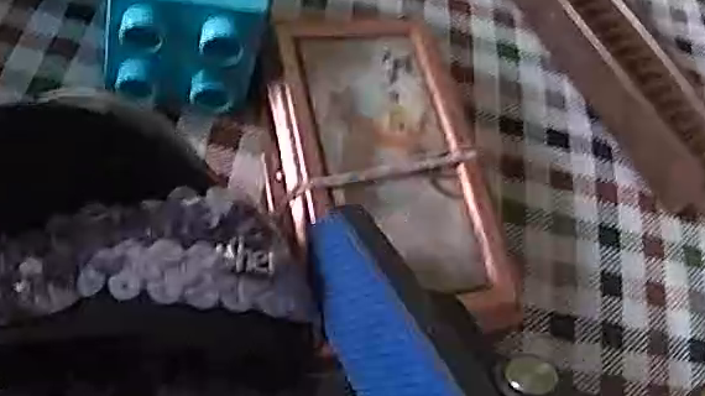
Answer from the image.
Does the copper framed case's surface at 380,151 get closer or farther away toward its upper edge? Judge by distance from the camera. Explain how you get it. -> Normal (right, down, forward): (0.27, -0.50, -0.82)
Result: farther away
